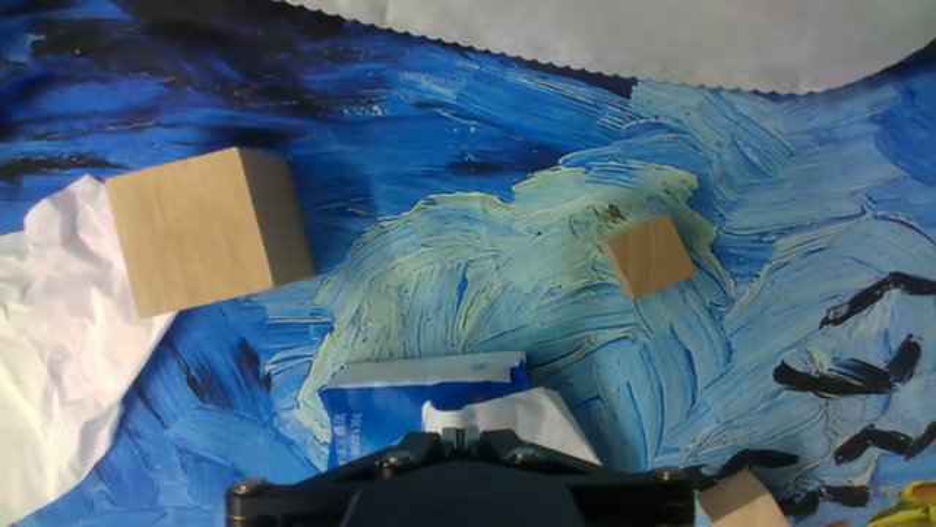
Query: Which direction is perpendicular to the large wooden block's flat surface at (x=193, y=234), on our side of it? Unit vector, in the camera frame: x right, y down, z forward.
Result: (-0.06, 0.06, -1.00)
